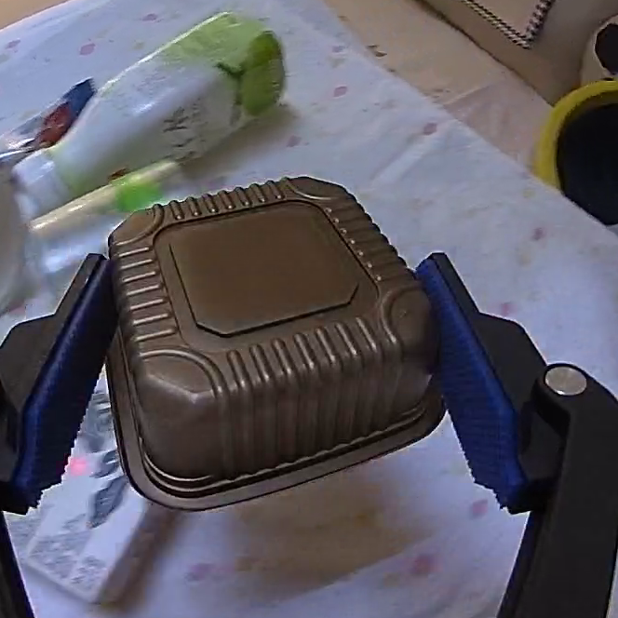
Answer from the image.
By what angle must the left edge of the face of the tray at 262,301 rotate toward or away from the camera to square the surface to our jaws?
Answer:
Turn it 1° toward the camera.
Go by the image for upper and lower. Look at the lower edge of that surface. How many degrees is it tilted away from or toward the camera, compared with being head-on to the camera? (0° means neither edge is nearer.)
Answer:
42° toward.
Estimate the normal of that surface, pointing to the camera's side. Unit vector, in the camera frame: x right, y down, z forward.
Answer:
(0.05, -0.66, -0.75)
